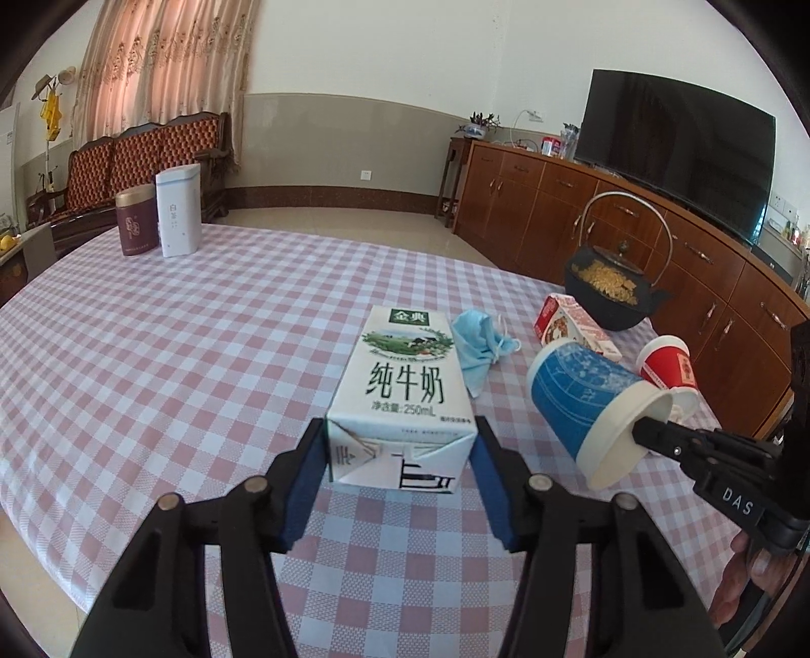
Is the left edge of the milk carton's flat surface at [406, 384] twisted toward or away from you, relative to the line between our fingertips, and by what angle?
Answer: Toward me by 4°
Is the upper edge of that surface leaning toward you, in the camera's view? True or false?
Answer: False
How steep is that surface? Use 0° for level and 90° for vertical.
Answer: 5°
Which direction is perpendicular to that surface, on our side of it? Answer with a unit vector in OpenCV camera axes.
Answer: x=0.09, y=-0.85, z=-0.52
